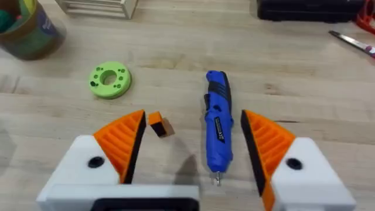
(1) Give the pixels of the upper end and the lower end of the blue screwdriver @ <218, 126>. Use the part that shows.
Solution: <218, 70> and <218, 185>
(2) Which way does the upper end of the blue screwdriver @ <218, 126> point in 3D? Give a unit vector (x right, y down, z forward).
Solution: (0.06, -0.92, 0.40)
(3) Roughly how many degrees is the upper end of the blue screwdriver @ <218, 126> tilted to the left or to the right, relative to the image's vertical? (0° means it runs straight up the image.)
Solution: 0°
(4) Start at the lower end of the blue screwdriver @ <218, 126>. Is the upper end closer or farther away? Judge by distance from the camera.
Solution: Farther away
